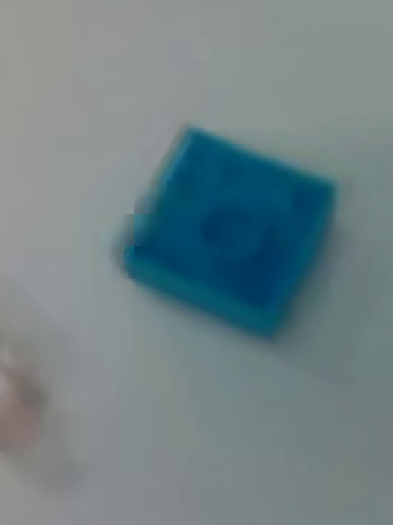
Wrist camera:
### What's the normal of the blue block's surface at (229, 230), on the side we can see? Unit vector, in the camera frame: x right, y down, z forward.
x=-0.07, y=-0.43, z=-0.90

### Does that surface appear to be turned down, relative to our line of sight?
No.

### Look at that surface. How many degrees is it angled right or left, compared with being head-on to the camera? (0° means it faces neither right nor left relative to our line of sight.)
Left by 3°.

